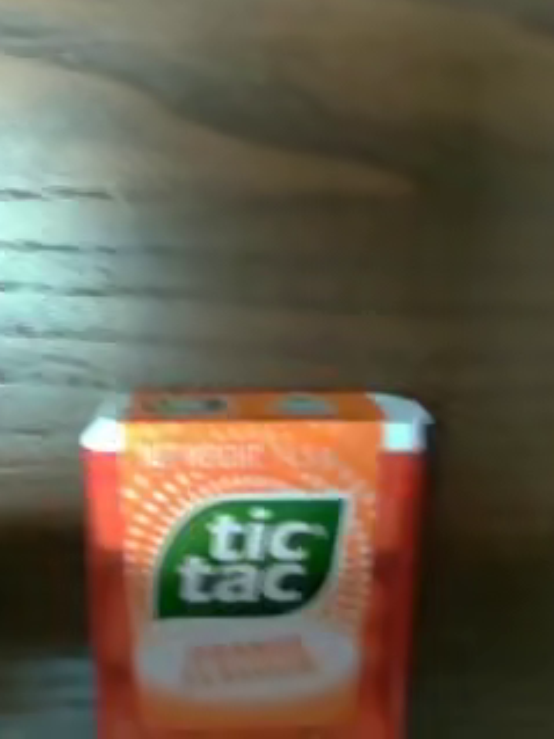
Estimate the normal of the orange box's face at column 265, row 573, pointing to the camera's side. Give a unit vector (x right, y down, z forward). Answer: x=0.12, y=0.19, z=-0.97
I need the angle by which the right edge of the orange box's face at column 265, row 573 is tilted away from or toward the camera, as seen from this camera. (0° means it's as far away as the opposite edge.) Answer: 6° away
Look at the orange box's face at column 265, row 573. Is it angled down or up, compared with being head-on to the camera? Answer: Down
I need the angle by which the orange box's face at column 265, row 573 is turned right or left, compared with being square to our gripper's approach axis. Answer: 9° right
